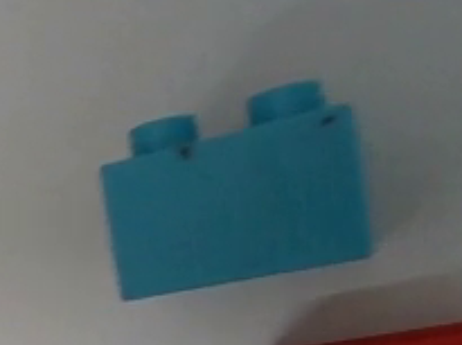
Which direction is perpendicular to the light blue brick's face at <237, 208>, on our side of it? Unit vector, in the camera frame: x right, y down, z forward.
x=-0.12, y=-0.03, z=-0.99

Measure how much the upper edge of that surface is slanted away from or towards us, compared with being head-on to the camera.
0°

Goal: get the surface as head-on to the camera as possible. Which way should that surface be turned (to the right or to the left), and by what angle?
turn it 7° right

